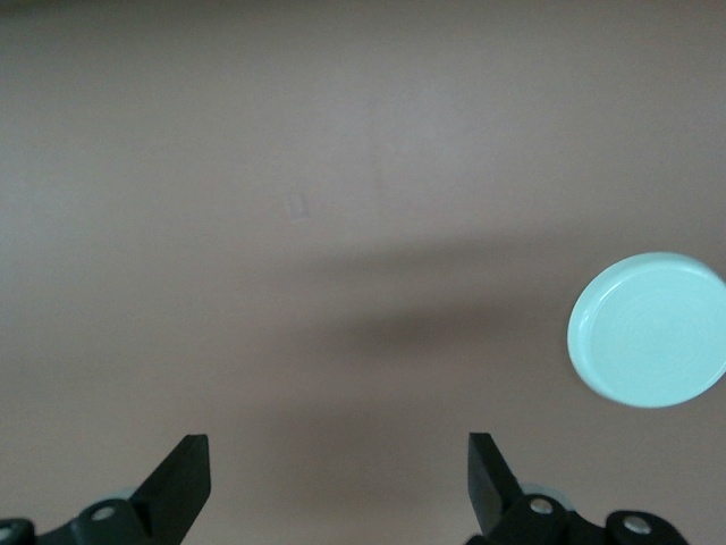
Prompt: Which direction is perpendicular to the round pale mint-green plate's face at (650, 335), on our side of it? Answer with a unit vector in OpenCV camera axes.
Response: x=-0.08, y=0.21, z=-0.97

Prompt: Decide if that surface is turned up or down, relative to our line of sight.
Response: Down

